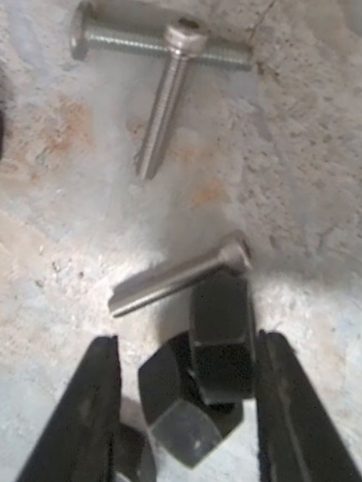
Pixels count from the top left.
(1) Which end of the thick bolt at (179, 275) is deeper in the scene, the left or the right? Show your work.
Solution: Ends: left (108, 305); right (248, 246)
Axis, right to left (right, down, forward): (-0.88, 0.34, 0.32)
Result: Left.
